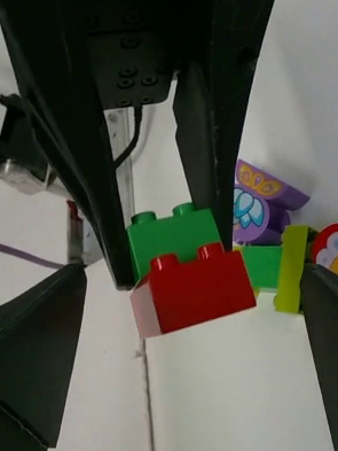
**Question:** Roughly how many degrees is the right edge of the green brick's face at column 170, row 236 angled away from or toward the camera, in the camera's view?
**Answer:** away from the camera by 7°

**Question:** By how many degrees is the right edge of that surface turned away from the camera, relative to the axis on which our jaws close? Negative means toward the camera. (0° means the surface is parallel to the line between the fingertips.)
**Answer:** 11

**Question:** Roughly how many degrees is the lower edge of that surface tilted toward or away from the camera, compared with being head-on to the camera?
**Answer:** toward the camera by 17°

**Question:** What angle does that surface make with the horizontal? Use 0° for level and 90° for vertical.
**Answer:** 53°

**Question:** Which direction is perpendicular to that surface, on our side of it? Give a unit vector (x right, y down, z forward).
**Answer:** (0.12, -0.32, -0.94)

